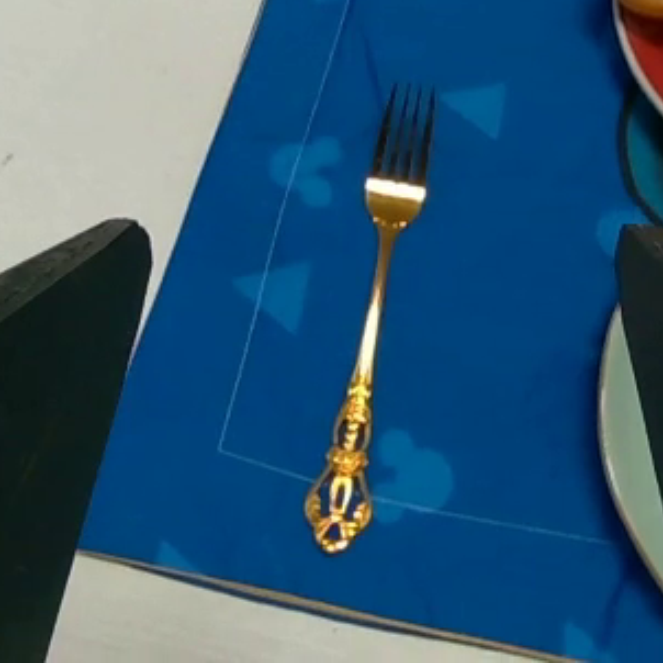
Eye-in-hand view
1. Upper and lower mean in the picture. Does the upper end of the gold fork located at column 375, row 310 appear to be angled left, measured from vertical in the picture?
No
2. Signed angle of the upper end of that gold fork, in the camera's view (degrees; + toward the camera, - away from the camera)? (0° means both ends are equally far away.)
-18
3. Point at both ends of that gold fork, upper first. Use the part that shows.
column 414, row 87 and column 331, row 554
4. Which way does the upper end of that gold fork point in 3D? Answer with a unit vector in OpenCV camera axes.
(0.18, -0.95, 0.26)
